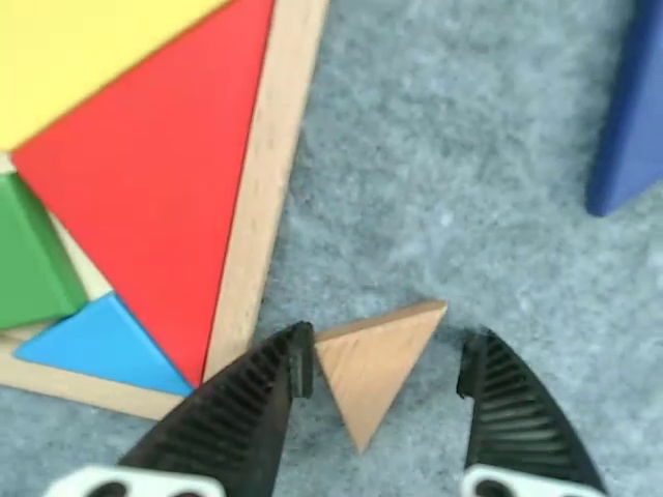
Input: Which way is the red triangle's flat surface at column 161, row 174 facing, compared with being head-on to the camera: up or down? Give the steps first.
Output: Normal (right, down, forward): [-0.03, 0.33, -0.94]
Result: down
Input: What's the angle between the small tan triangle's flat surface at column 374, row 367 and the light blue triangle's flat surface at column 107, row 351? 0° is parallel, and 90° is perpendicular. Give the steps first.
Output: Normal (right, down, forward): [-0.02, 0.35, -0.94]
Other normal: [-0.04, 0.34, -0.94]
Result: 1 deg
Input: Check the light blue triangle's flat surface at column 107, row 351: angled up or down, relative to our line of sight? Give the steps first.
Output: Normal (right, down, forward): [-0.04, 0.34, -0.94]
Result: down
